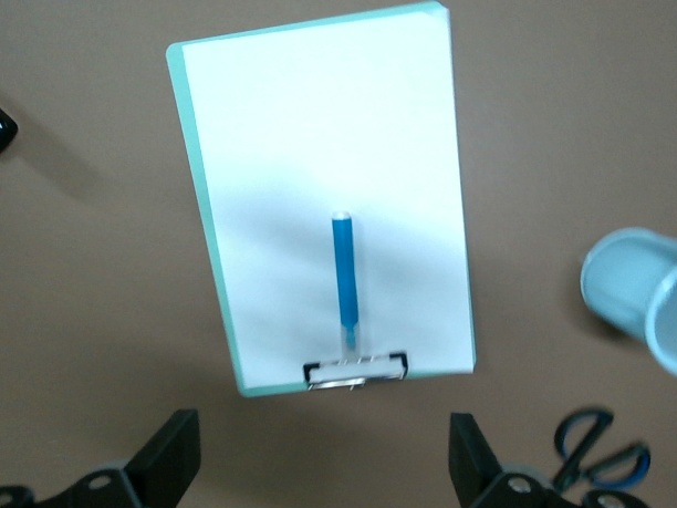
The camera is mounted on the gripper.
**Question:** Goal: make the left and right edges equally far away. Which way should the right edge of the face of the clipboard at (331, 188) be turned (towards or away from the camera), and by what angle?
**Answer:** Turn it 5 deg away from the camera.

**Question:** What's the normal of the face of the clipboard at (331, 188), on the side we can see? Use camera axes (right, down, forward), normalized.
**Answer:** x=-0.06, y=0.18, z=-0.98

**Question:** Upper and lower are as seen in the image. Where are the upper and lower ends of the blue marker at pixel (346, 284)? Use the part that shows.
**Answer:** (340, 212) and (352, 356)

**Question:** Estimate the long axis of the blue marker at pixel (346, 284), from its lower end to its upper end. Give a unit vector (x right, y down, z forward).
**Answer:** x=-0.08, y=-0.97, z=-0.23

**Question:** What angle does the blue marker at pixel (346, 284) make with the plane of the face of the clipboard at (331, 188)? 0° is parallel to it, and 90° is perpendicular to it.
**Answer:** 3 deg.

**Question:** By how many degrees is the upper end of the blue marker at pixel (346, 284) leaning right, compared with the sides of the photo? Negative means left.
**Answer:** -5

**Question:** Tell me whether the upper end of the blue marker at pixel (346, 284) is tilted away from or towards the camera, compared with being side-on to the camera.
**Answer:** Towards.

